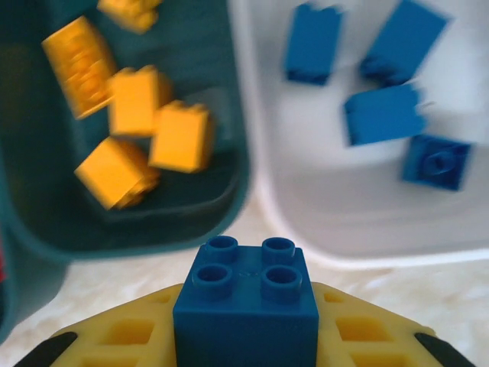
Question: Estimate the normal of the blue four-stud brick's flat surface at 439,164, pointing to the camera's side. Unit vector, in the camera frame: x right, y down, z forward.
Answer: x=-0.16, y=0.07, z=-0.98

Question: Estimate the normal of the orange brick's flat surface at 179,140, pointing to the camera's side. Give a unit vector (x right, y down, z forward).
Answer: x=-0.14, y=0.06, z=-0.99

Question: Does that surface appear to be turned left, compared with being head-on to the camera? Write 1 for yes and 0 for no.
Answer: 1

